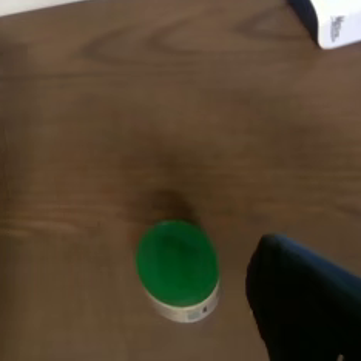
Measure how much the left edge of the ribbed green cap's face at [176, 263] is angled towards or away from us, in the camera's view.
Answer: Away from us by 1°
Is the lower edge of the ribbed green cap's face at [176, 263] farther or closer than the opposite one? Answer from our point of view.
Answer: Closer
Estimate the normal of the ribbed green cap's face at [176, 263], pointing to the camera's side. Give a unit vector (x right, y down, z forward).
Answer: x=-0.01, y=-0.41, z=-0.91
